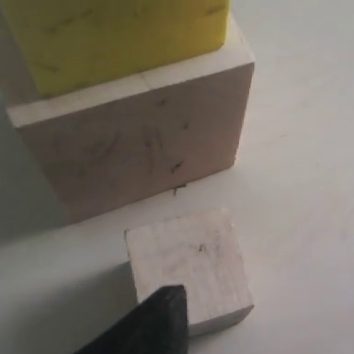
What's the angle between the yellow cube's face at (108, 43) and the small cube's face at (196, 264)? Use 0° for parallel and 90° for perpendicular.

90 degrees

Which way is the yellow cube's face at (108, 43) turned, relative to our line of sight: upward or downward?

down

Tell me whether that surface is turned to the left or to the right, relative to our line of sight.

right

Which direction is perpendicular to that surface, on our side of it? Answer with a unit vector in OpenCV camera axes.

[0.39, 0.81, -0.43]

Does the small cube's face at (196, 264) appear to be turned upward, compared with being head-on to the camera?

yes

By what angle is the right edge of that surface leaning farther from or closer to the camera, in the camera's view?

0 degrees

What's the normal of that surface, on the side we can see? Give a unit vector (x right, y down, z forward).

[-0.03, -0.45, -0.89]

